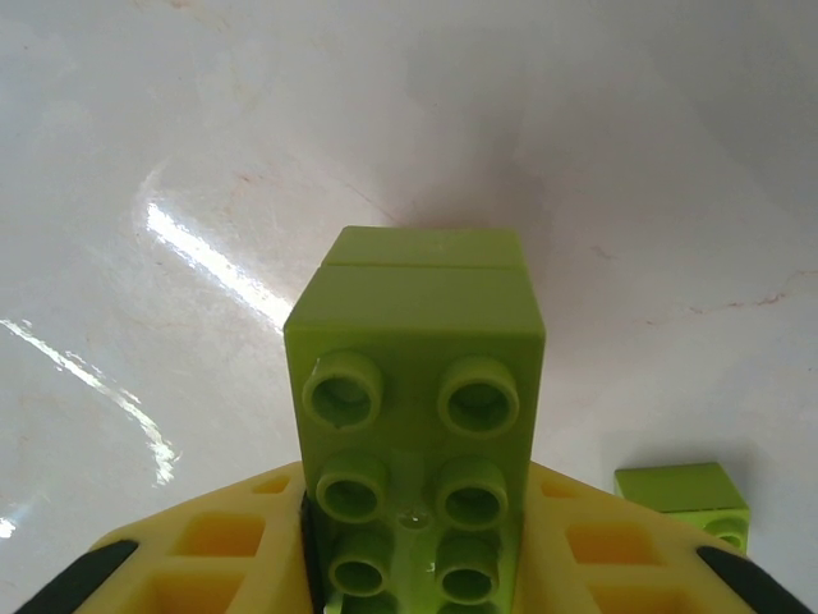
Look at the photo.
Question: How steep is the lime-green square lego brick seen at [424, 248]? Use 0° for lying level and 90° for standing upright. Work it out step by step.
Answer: Ends: left [323, 246]; right [525, 250]
Axis, right to left (right, down, forward): [-1.00, -0.02, 0.03]
Up: [-0.09, 0.41, -0.91]
Result: 4 degrees

